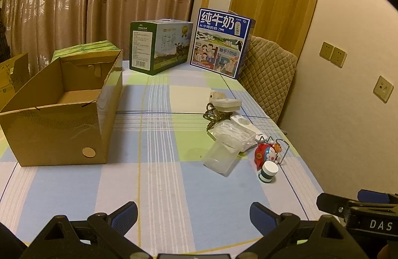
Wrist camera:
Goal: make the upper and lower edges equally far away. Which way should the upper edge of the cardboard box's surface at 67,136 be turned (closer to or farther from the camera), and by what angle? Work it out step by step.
Normal (right, down, forward): (0.24, 0.61, -0.76)
Result: Turn it 41° farther from the camera.
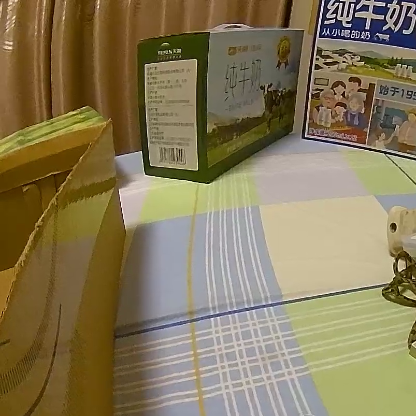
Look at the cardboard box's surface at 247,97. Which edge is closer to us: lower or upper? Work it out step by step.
Normal (right, down, forward): (0.82, 0.17, -0.55)
Result: The upper edge.
